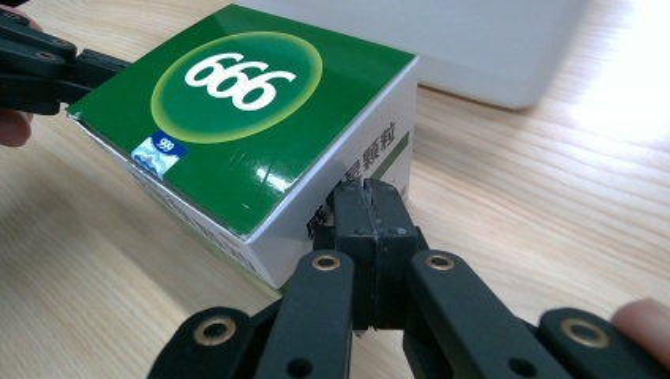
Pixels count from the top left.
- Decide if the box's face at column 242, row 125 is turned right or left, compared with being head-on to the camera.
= Left.
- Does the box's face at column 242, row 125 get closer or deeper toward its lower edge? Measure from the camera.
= Closer.
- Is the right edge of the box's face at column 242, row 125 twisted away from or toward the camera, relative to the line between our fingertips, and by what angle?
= 6 deg toward the camera.
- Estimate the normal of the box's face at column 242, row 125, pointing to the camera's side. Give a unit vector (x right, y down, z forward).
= [-0.10, -0.55, -0.83]
